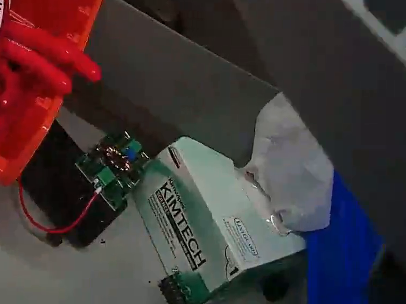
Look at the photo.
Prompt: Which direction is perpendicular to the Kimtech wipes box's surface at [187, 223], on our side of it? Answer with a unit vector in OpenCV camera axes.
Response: [-0.69, 0.10, -0.71]

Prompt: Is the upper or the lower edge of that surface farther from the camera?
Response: Lower

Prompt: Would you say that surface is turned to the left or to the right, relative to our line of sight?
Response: Left

